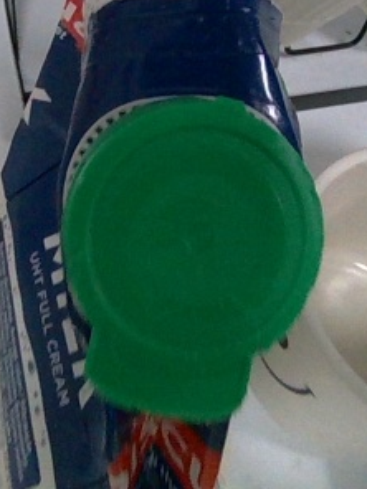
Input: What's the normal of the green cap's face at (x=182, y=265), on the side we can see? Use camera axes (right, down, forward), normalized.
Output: (0.09, 0.09, -0.99)
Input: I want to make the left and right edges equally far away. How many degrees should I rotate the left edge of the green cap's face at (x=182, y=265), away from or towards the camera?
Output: turn it away from the camera by 5 degrees
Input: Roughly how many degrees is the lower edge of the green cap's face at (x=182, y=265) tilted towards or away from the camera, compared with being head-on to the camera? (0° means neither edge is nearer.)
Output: away by 7 degrees
